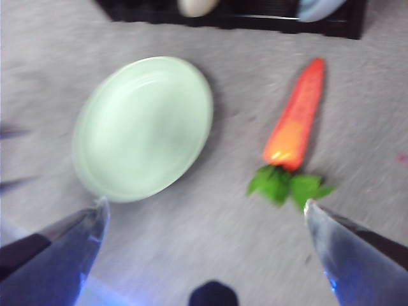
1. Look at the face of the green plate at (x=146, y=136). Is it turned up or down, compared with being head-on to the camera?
up
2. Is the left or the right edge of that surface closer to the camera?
the right edge
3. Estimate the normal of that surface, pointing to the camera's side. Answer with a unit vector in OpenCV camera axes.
[-0.36, -0.30, -0.88]
